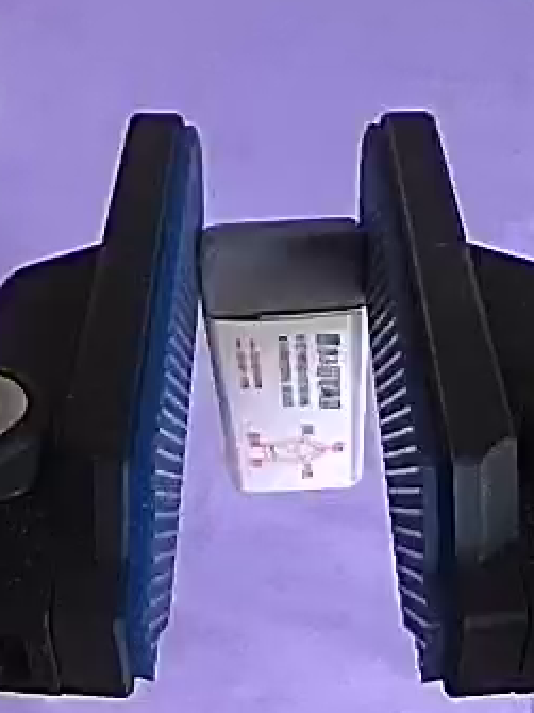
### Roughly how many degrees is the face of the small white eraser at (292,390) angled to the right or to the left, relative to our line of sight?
to the right by 4 degrees

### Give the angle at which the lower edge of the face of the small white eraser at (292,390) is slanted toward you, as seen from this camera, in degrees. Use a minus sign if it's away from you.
-53

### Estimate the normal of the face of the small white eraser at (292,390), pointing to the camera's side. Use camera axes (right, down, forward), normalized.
x=0.03, y=0.78, z=-0.62

